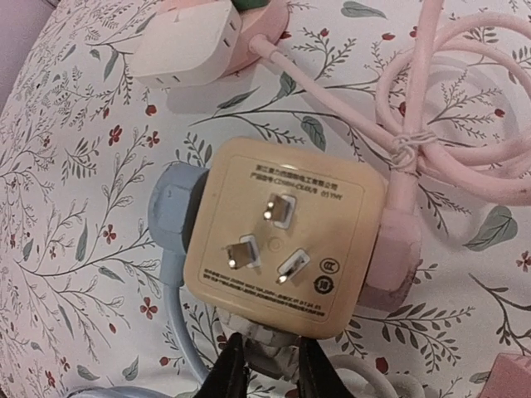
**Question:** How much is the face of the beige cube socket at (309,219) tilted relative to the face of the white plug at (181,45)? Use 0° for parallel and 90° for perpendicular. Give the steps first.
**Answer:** Normal (right, down, forward): x=-0.23, y=-0.12, z=-0.97
Other normal: x=-0.32, y=-0.19, z=-0.93
Result: 7 deg

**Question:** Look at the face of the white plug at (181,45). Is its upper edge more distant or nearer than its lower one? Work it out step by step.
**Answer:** Normal (right, down, forward): x=-0.32, y=-0.19, z=-0.93
Result: more distant

